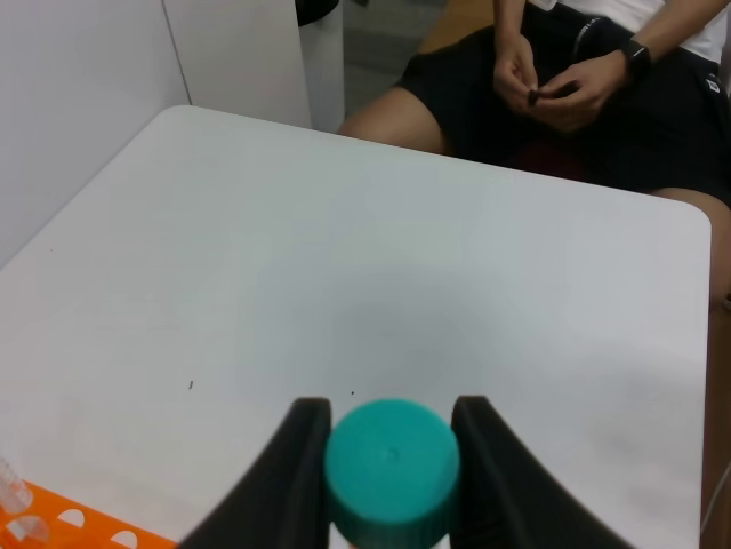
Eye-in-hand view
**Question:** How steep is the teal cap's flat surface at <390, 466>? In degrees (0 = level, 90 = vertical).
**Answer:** 2 deg

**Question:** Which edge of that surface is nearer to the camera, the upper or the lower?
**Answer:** lower

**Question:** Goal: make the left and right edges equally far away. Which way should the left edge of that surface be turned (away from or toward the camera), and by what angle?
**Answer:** turn it 2 deg away from the camera

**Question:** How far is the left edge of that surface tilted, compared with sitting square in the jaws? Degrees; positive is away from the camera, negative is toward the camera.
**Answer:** -1

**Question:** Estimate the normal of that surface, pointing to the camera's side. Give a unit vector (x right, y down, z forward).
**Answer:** (0.00, -0.73, -0.68)

